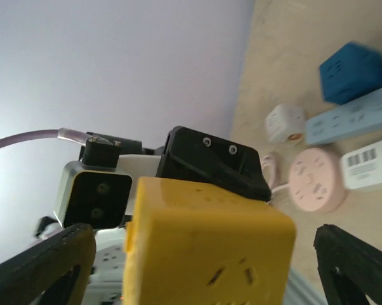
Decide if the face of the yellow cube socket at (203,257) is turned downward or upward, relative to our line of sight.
downward
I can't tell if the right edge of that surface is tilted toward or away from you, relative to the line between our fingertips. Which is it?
away from me
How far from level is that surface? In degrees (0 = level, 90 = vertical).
89 degrees
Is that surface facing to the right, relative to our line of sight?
yes
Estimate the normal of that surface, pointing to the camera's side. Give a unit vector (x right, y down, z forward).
x=0.22, y=0.11, z=-0.97
